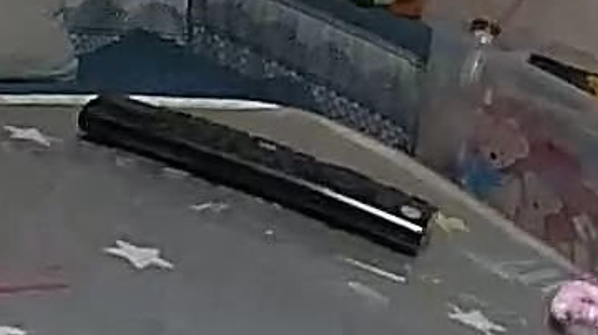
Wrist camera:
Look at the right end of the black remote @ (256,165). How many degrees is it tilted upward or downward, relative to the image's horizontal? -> 20° down
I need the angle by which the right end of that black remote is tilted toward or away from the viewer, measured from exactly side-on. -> 16° toward
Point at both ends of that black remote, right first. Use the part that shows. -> (428,232) and (81,106)
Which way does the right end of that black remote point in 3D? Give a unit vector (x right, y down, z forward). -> (0.92, 0.33, -0.24)
